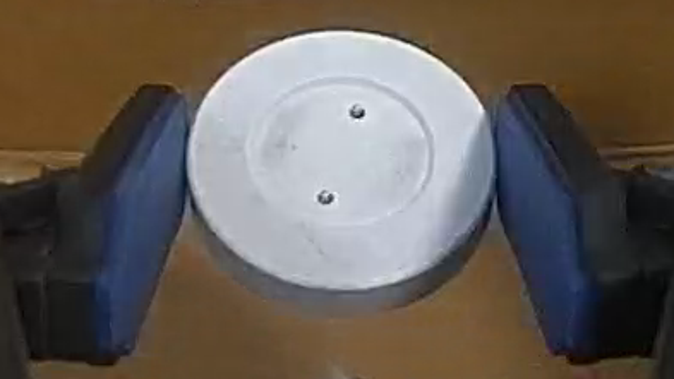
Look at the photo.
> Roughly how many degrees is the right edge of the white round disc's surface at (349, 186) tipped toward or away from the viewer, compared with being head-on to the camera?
Away by 1 degree
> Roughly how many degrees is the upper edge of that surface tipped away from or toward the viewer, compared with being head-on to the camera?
Away by 23 degrees
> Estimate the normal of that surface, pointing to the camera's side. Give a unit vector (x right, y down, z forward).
[0.01, -0.39, -0.92]
